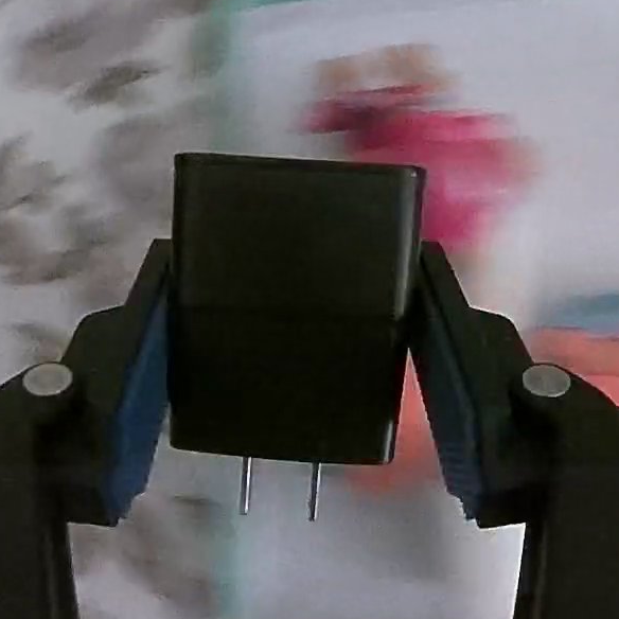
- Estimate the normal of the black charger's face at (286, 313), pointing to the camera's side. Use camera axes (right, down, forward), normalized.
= x=-0.04, y=0.26, z=-0.97
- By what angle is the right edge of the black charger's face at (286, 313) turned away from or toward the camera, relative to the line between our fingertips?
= 4° toward.
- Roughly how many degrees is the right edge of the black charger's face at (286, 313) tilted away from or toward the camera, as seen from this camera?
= 4° toward.
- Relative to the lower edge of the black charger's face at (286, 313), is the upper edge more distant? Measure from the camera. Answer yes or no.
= No.
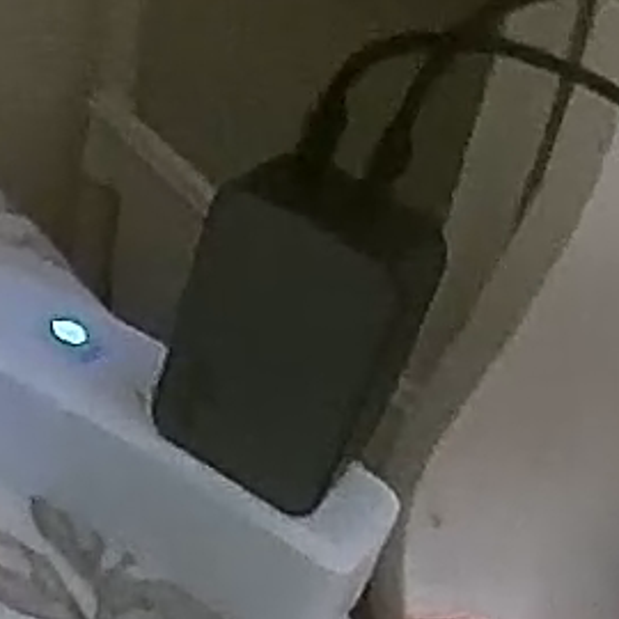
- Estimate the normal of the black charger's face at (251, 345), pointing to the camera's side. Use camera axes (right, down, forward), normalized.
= x=-0.32, y=0.34, z=-0.88
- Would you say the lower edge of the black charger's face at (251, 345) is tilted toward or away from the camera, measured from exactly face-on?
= Away.
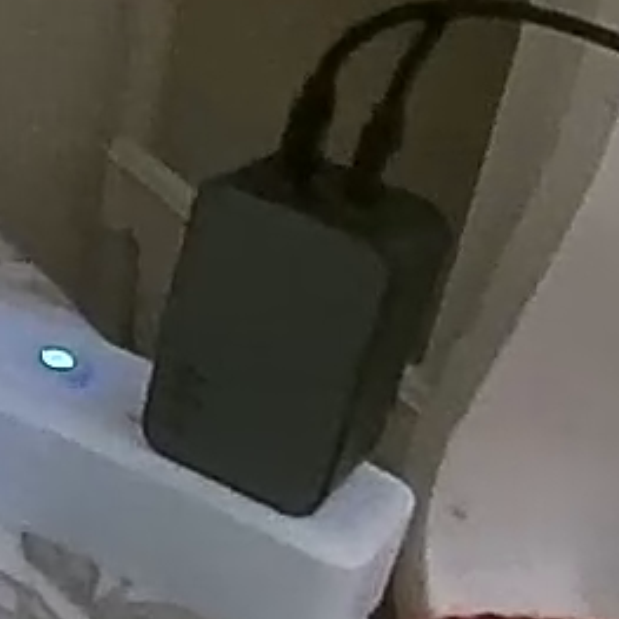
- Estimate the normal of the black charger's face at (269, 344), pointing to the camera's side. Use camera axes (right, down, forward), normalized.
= x=-0.35, y=0.32, z=-0.88
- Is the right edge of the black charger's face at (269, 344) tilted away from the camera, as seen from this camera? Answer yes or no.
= No.
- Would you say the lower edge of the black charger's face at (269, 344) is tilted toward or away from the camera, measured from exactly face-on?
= Away.
